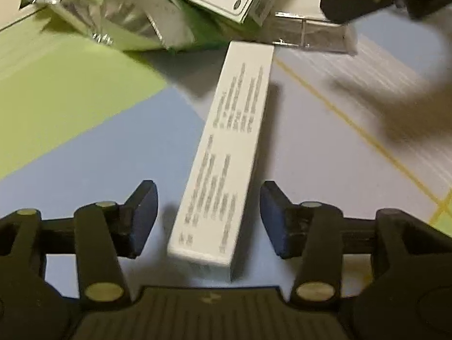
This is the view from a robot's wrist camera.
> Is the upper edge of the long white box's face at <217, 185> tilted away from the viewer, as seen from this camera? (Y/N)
Y
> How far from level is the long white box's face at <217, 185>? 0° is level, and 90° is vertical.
5°
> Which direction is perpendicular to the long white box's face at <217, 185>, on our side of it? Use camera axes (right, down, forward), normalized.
[-0.03, -0.53, -0.85]
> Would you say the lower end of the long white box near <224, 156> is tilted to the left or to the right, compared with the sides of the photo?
To the left
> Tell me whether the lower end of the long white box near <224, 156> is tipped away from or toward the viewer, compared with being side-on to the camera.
Toward the viewer
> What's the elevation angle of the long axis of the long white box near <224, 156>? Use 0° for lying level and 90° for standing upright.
5°
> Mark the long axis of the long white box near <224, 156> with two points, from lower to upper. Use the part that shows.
<197, 270> and <250, 41>
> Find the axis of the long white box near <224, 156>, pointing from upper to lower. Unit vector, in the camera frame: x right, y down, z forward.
[-0.18, 0.83, -0.52]
